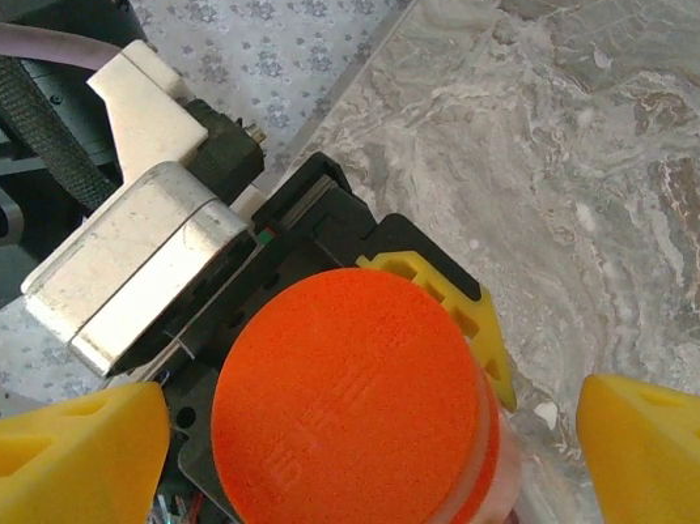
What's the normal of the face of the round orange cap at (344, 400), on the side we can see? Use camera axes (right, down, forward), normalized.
(-0.26, -0.40, -0.88)
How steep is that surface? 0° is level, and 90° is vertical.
23 deg
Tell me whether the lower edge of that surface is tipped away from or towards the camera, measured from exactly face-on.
Towards
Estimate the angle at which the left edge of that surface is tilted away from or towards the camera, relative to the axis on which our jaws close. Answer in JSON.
{"direction": "away", "degrees": 13}
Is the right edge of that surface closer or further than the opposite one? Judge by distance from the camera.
Closer
